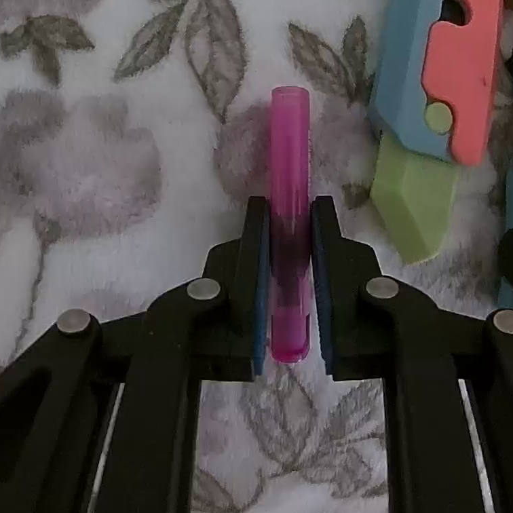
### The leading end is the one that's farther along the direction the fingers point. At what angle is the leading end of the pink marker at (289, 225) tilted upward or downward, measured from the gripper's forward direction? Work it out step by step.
Ends: upper (289, 87); lower (289, 362)
Axis, lower to upper (right, down, forward): [0.00, -0.97, -0.24]
Fingers: [0.05, -0.59, 0.80]
Result: Upward by 67°

